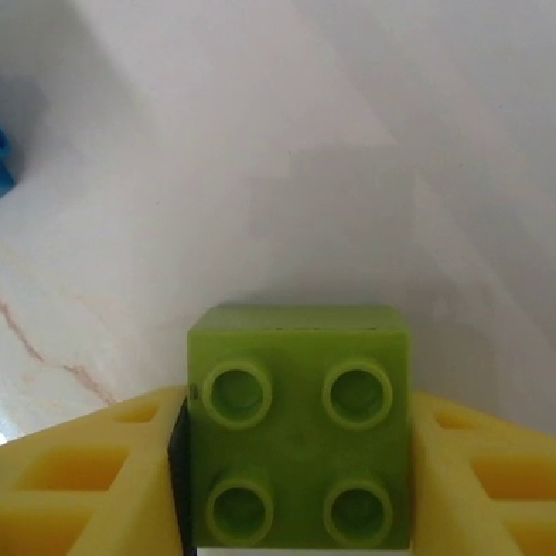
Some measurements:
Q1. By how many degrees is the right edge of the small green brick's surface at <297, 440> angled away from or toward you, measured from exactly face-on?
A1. 3 degrees toward

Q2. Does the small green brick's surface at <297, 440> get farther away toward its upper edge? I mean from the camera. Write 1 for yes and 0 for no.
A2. 0

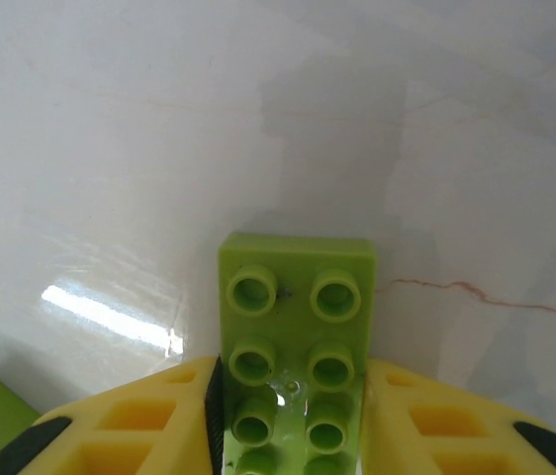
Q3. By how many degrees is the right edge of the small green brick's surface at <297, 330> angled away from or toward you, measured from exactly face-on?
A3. 2 degrees toward

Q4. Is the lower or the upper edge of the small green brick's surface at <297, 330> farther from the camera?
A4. Lower

